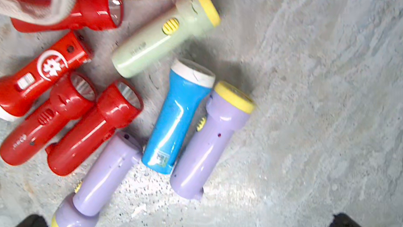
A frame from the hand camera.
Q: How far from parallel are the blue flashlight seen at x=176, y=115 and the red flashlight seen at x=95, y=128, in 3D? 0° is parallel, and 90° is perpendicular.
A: 26°
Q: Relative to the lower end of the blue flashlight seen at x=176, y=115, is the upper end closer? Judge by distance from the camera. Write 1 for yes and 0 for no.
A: 1
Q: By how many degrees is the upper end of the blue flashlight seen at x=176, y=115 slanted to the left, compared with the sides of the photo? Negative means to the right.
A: -21
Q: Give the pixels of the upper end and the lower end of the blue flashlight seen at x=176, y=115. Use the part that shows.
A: x=196, y=63 and x=155, y=171
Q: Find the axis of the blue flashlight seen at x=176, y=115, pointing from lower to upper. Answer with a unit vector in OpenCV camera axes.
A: [0.38, -0.87, -0.32]
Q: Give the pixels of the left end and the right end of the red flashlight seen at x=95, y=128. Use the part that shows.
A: x=52, y=170 and x=133, y=89
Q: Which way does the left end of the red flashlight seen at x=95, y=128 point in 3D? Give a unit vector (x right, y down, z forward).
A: [-0.75, 0.64, 0.17]
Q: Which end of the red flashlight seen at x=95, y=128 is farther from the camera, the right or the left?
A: Left
